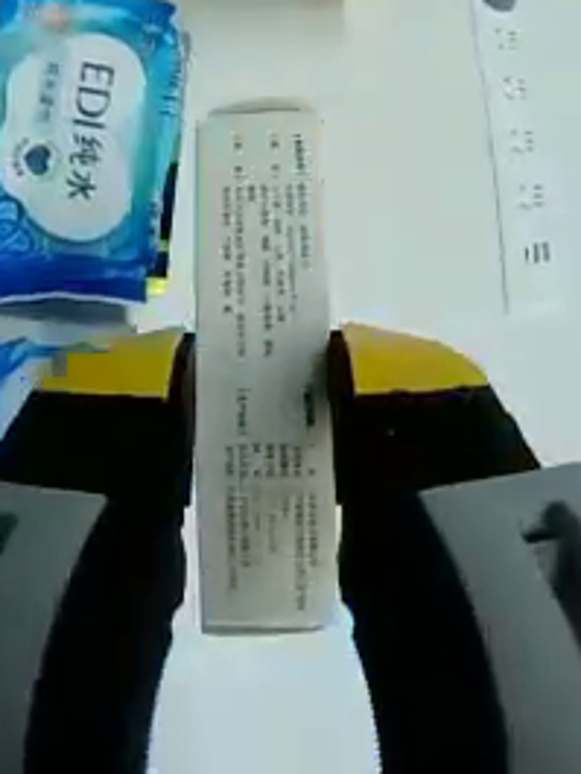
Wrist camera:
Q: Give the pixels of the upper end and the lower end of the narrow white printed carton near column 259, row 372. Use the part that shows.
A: column 257, row 104 and column 261, row 633
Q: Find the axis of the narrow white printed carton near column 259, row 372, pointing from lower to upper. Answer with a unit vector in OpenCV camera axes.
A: (-0.02, -1.00, -0.07)
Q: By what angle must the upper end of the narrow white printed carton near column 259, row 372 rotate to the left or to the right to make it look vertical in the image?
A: 0°
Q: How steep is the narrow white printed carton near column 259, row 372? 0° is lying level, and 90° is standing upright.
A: 1°
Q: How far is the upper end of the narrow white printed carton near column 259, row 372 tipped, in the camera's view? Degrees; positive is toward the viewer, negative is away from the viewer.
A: 3
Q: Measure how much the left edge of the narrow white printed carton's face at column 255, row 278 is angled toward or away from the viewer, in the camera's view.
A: Toward the viewer by 1°
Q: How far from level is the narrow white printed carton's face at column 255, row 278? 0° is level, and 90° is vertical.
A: 15°
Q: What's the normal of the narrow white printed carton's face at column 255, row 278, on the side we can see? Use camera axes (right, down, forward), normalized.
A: (0.07, 0.00, -1.00)
